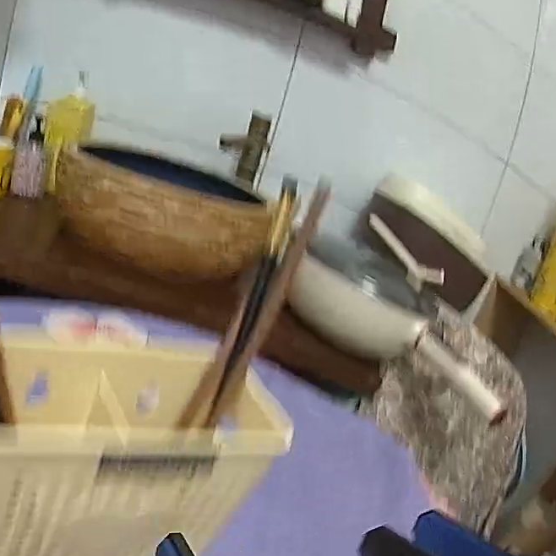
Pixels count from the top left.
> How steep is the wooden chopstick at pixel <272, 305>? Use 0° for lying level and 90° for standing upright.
61 deg
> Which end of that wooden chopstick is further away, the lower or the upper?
the upper end
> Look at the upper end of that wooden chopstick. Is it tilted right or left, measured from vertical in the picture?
right
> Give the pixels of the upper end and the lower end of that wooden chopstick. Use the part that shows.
<326, 182> and <209, 426>
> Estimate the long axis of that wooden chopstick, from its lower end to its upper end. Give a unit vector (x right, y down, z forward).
(0.44, -0.87, 0.22)
